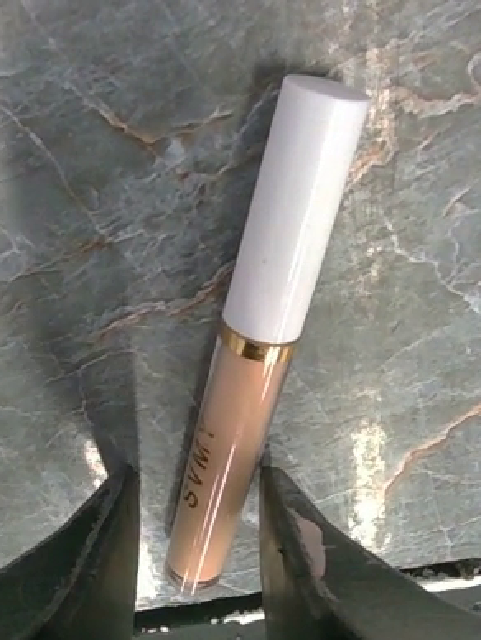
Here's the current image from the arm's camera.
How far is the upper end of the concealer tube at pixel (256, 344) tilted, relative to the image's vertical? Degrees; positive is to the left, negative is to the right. -16
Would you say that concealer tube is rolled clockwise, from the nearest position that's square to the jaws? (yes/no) Yes.
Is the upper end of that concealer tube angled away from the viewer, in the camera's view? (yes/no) No.
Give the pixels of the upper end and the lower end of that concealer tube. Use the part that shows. (332, 81) and (185, 591)
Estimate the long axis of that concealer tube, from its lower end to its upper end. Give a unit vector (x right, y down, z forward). x=0.22, y=-0.84, z=-0.49
